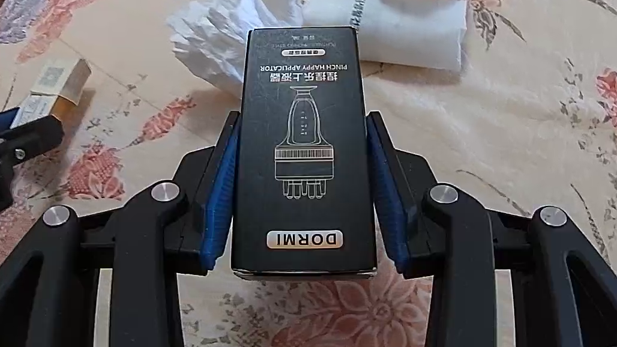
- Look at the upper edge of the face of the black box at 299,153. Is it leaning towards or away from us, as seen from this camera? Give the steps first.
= Normal (right, down, forward): [-0.03, -0.29, -0.96]
Result: away from us
